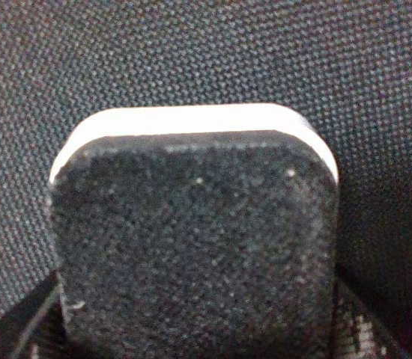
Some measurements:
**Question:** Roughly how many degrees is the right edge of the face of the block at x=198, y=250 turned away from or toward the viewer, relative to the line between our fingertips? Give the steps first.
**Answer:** Normal (right, down, forward): [0.04, 0.34, -0.94]
Line between the fingertips: [1.00, -0.01, 0.06]
Result: 1° toward

